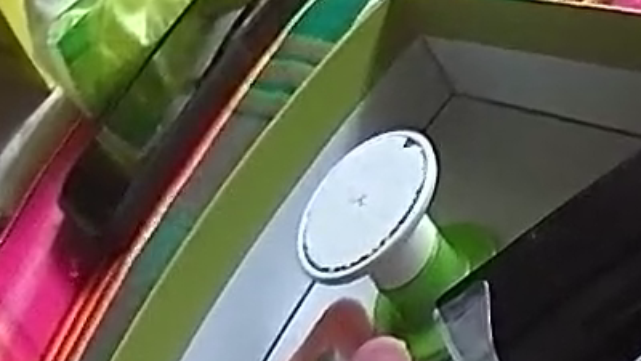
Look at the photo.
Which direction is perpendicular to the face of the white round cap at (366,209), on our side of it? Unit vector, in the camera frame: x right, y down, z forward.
x=-0.60, y=-0.63, z=-0.50
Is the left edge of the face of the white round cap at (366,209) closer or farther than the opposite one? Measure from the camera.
Farther
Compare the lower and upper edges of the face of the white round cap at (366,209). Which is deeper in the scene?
Upper
